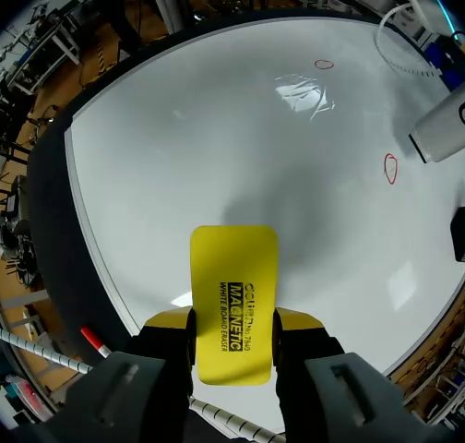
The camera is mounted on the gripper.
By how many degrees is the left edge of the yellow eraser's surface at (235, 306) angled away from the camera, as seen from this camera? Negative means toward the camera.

1

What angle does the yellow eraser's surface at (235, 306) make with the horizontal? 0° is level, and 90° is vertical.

3 deg

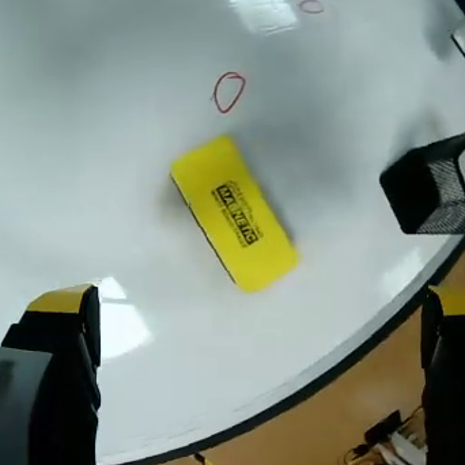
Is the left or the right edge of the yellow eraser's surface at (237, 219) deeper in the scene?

the right edge

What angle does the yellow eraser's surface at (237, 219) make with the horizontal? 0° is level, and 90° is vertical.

2 deg

